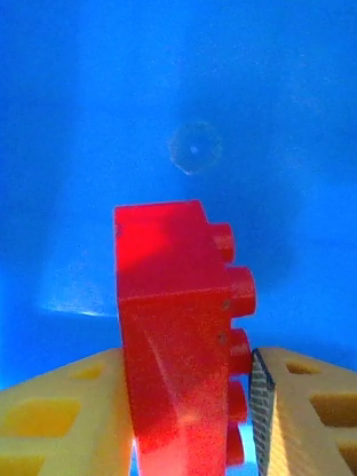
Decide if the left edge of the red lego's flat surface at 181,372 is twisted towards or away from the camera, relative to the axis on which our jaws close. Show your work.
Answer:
Normal (right, down, forward): x=0.14, y=0.51, z=-0.85
Line between the fingertips: x=1.00, y=-0.01, z=-0.03
Result: Towards.
